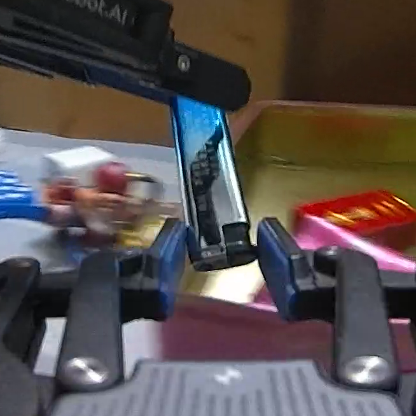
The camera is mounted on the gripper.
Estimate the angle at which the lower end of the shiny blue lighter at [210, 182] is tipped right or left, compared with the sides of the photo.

8° right.

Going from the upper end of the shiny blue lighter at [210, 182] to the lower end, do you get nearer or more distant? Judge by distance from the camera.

Nearer.

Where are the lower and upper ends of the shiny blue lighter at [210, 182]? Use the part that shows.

[223, 269] and [197, 94]

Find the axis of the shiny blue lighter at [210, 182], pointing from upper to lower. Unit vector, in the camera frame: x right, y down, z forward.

[0.13, 0.96, -0.24]

